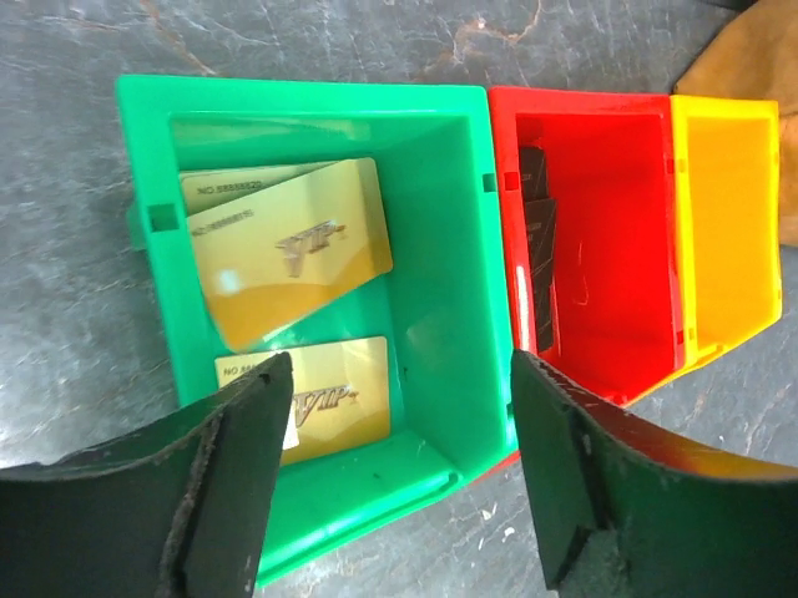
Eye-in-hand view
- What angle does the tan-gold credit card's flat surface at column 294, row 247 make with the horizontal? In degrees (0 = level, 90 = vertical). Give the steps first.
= Normal (right, down, forward): x=0.53, y=0.11, z=-0.84
Up: x=0.51, y=0.06, z=-0.86
Result: 3 degrees
